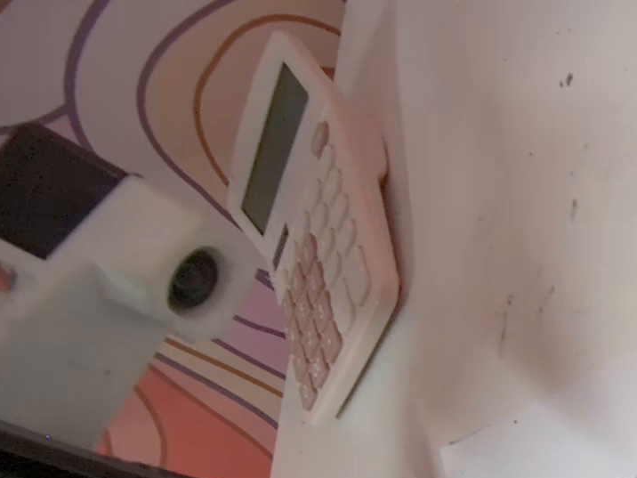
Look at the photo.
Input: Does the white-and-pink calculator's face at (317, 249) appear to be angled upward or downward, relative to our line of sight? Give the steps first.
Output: Normal (right, down, forward): x=-0.94, y=-0.14, z=-0.32
Result: Upward
